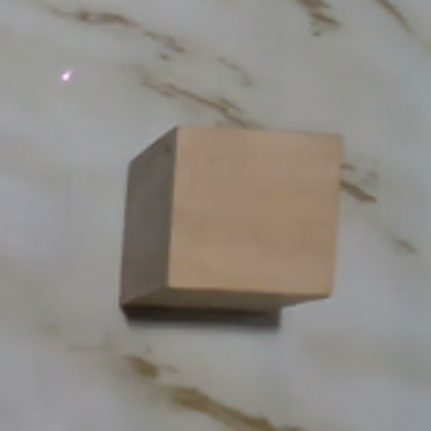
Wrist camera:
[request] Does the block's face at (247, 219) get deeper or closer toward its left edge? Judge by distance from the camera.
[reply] closer
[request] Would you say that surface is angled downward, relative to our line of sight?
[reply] no
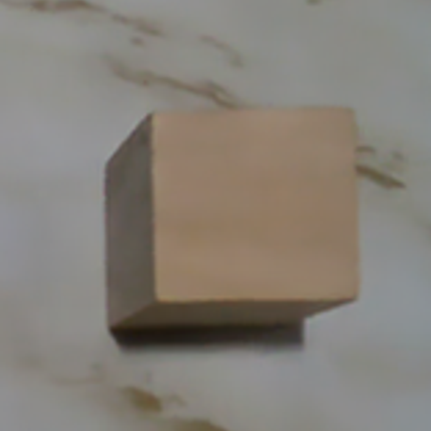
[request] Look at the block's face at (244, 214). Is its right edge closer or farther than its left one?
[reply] farther
